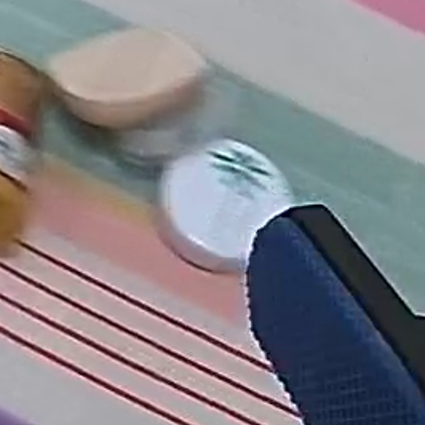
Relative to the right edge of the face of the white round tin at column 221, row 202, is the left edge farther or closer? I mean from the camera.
closer
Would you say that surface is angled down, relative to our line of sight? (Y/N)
N
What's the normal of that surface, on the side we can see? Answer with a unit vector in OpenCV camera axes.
[0.29, -0.46, -0.84]
